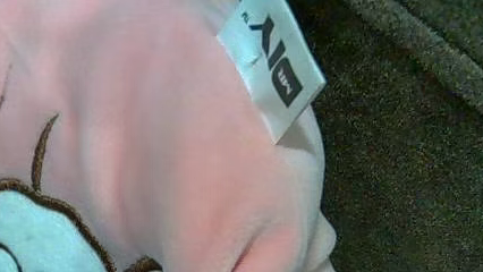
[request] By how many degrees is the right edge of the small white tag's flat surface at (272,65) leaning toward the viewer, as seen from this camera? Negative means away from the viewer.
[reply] 32
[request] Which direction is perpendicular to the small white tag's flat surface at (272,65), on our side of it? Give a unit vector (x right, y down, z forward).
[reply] (-0.57, -0.05, -0.82)
